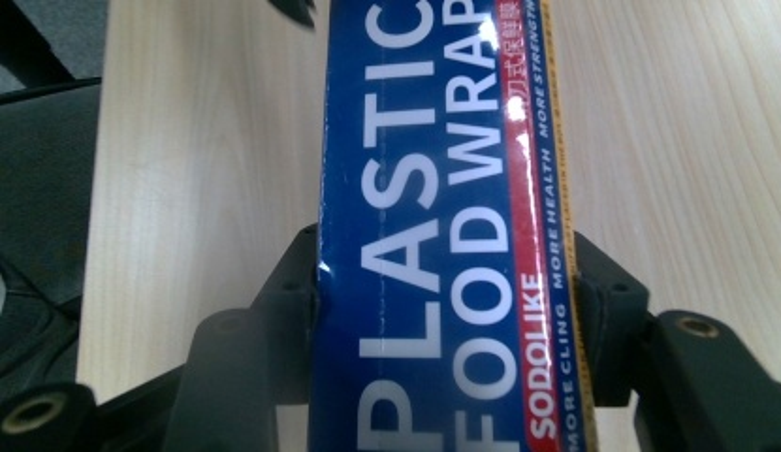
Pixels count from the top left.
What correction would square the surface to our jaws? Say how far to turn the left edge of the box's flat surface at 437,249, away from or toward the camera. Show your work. Normal (right, down, forward): (-0.17, -0.26, -0.95)
Line between the fingertips: (1.00, 0.01, -0.01)
Result: Turn it toward the camera by 9°.
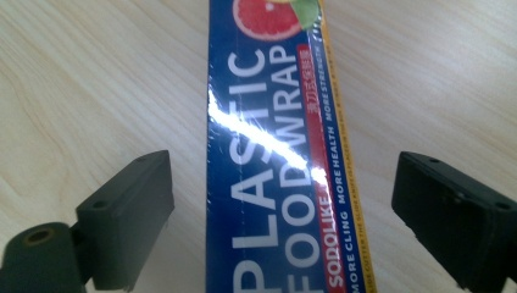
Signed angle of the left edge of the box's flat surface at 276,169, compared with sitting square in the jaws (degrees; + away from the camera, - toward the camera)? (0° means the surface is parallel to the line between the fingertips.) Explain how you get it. Normal (right, down, forward): (-0.03, -0.30, -0.95)
Line between the fingertips: (1.00, 0.01, 0.01)
Result: 2
